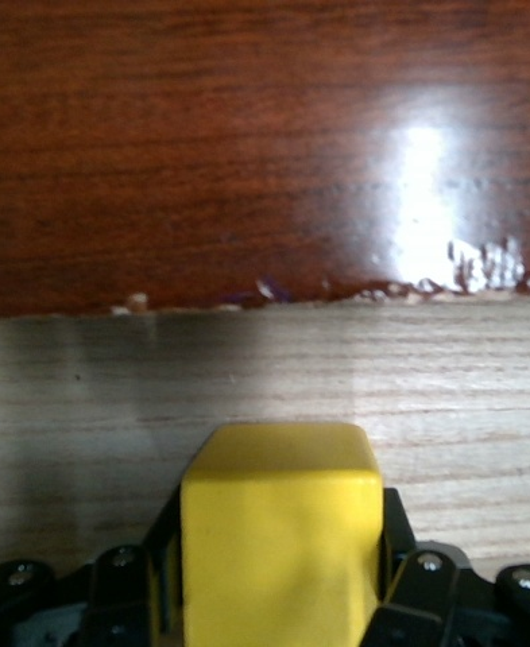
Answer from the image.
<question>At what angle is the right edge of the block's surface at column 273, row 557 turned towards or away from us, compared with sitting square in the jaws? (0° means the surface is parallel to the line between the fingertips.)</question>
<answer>away from us by 4 degrees</answer>
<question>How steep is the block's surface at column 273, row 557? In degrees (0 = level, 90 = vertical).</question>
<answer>5 degrees</answer>
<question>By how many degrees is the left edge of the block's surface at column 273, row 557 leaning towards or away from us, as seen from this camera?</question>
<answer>away from us by 1 degree</answer>
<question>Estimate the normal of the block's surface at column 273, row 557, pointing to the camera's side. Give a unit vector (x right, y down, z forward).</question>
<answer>[-0.03, -0.03, -1.00]</answer>
